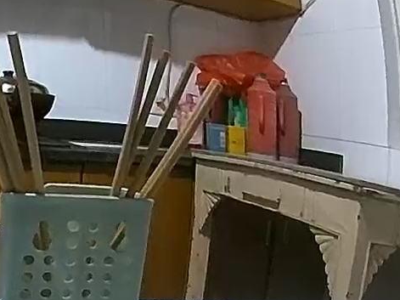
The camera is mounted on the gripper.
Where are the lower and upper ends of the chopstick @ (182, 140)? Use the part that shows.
(142, 198) and (218, 81)
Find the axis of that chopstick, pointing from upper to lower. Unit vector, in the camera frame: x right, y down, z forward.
[-0.59, 0.80, 0.05]
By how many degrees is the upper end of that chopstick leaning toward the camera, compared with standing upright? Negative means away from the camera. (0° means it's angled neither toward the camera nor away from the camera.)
5
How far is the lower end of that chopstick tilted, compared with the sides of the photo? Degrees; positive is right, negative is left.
-33
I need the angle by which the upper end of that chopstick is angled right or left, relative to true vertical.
Right by 30°
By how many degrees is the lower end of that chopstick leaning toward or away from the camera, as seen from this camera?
Away from the camera by 4°
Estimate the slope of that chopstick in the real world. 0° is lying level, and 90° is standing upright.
59°
